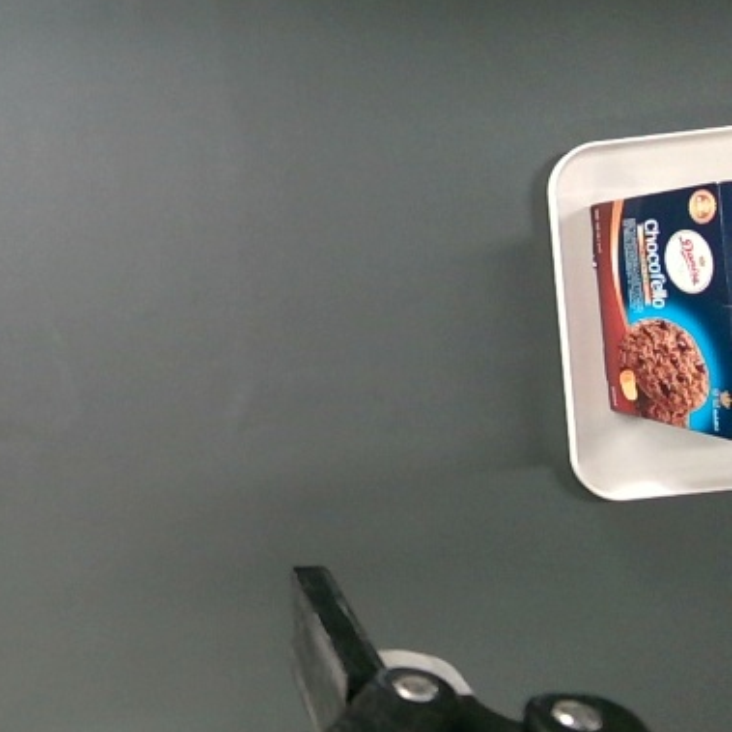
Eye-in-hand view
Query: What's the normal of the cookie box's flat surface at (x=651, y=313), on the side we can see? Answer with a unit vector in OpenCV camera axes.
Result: x=-0.95, y=0.11, z=-0.29
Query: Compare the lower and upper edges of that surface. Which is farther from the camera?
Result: Lower.
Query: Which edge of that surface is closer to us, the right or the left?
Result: Right.
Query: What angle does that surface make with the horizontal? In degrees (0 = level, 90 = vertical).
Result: 89°.
